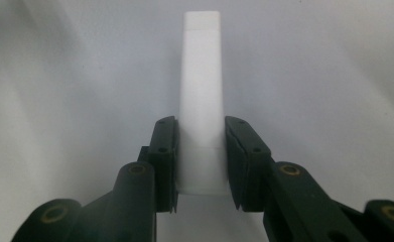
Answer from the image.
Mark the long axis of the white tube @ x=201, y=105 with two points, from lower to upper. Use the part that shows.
x=202, y=193 and x=200, y=11
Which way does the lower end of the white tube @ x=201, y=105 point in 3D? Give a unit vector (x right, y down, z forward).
[0.00, 0.97, -0.24]
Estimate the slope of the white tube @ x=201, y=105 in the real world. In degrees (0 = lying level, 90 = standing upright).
1°
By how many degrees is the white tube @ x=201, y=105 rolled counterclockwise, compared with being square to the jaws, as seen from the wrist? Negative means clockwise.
-1
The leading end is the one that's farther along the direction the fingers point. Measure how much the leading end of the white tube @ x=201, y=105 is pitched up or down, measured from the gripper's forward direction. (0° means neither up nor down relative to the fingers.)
Up by 58°
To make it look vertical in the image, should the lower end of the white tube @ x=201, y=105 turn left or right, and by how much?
0°
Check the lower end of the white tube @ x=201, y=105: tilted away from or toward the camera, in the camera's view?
Toward
